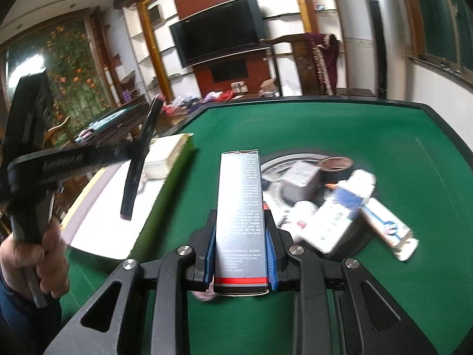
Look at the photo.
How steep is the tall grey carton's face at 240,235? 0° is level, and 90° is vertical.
21°
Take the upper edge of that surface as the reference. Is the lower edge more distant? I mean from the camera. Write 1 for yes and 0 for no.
0
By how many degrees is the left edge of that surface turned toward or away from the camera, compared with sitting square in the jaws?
1° toward the camera
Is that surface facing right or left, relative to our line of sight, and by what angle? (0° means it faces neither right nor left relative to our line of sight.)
1° right
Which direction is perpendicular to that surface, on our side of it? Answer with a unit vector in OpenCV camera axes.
(0.00, -0.56, -0.83)
